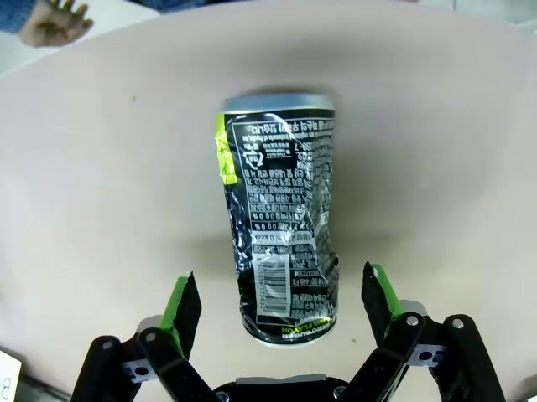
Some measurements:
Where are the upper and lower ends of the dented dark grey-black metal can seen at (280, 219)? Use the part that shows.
(274, 93) and (285, 346)

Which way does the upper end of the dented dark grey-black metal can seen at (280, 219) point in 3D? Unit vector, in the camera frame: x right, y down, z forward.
[-0.05, -0.97, -0.25]

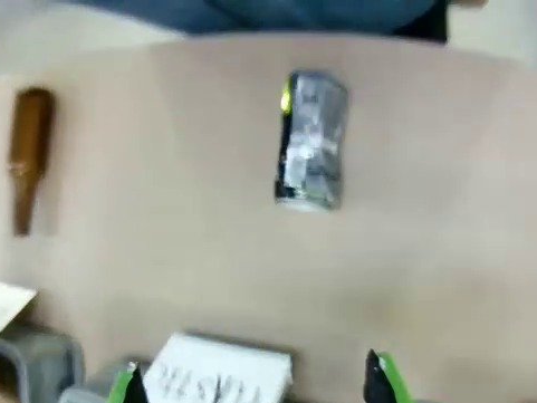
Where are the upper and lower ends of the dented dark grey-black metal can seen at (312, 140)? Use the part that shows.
(316, 71) and (306, 210)

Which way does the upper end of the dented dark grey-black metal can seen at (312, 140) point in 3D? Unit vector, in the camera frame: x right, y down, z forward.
[0.09, -0.99, 0.05]

